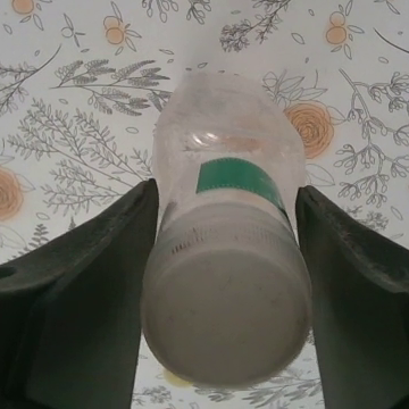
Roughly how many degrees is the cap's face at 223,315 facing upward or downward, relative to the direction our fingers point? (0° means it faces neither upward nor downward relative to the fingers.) up by 39 degrees
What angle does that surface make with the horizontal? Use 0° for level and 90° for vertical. 5 degrees
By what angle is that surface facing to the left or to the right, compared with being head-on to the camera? 0 degrees
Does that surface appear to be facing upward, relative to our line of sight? no
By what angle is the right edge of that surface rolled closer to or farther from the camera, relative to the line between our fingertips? farther by 1 degree
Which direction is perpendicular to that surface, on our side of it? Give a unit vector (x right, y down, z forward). [-0.05, 0.34, -0.94]
